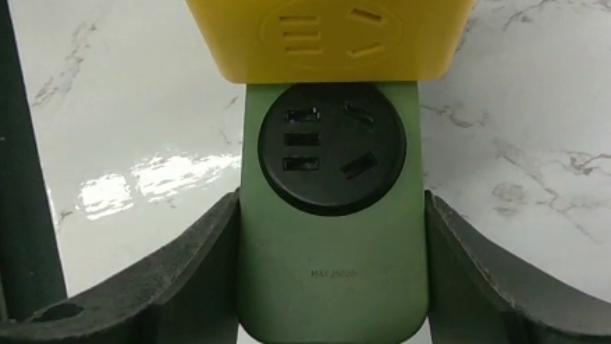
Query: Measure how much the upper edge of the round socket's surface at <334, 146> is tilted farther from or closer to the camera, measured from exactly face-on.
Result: 17° farther from the camera
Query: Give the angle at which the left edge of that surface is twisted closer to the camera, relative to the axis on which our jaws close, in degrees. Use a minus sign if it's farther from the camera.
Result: -3
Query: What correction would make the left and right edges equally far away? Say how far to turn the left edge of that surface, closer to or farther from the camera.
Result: Turn it 3° closer to the camera
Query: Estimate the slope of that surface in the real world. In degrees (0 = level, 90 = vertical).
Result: 6°
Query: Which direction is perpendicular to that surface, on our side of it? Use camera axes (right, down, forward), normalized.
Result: [-0.11, -0.24, -0.96]
